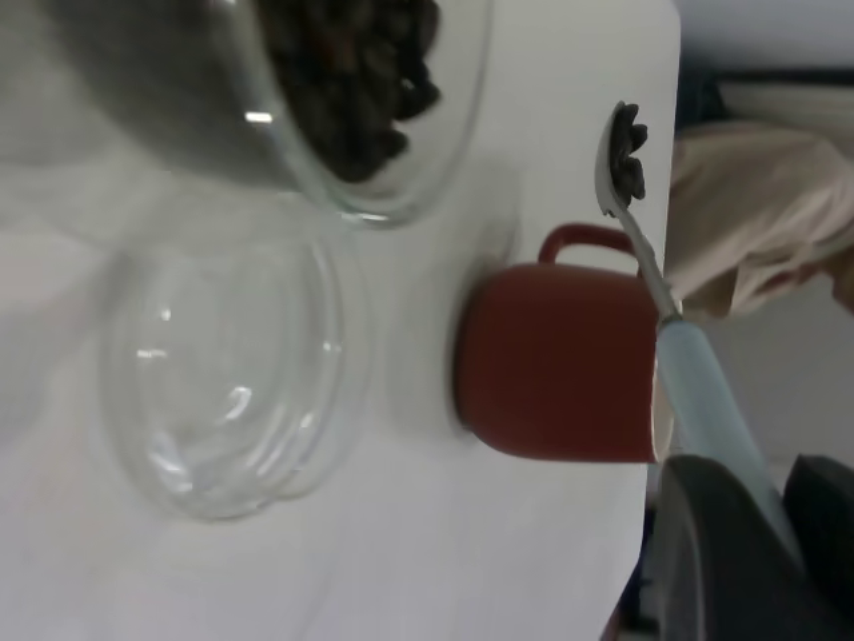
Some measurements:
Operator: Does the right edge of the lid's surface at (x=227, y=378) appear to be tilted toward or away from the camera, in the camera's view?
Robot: Away.
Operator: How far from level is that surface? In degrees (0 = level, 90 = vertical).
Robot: 1 deg.
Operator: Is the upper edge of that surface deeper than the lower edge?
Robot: No.
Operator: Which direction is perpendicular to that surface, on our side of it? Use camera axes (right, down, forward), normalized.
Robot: [0.90, 0.09, -0.42]
